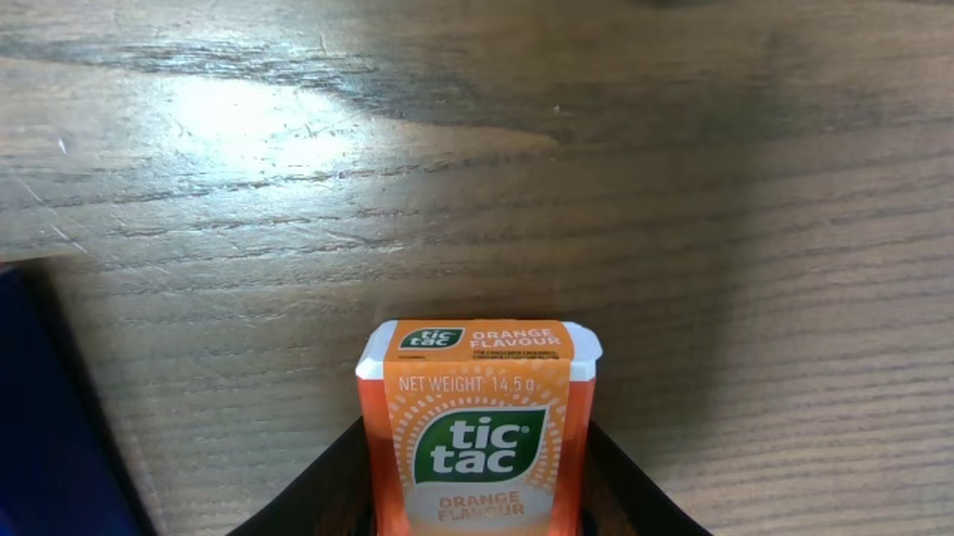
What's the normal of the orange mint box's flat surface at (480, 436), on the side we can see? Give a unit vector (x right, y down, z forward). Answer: [0.03, 0.30, -0.95]
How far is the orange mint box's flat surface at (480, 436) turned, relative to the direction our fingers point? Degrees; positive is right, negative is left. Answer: 5
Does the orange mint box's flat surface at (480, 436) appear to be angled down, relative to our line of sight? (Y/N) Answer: Y
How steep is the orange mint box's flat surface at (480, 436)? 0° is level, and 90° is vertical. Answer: 5°
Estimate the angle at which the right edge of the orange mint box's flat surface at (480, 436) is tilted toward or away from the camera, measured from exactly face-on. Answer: Away by 3°
